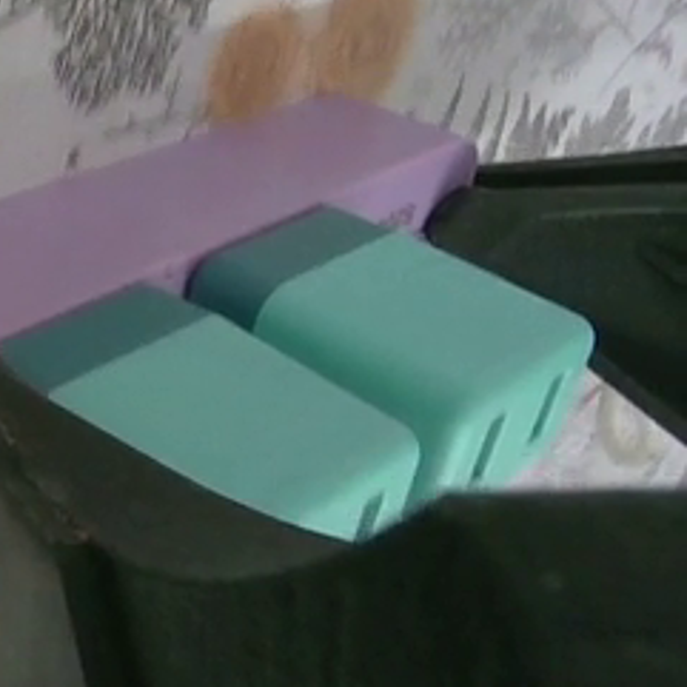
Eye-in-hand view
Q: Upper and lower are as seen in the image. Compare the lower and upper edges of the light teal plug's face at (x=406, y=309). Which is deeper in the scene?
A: upper
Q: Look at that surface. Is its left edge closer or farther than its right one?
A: closer
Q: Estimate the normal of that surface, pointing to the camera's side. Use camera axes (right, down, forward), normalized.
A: [0.25, -0.82, -0.52]
